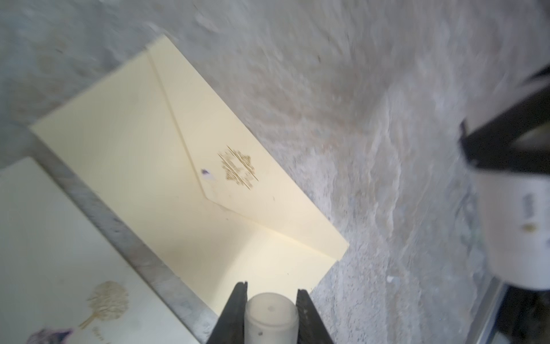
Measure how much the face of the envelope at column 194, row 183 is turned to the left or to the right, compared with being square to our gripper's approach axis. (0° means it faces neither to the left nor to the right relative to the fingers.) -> 12 deg right
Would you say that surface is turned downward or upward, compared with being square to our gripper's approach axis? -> up
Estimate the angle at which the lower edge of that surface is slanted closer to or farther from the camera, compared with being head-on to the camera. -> 5 deg closer
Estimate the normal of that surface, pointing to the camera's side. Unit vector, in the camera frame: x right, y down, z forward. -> x=0.24, y=-0.14, z=-0.96
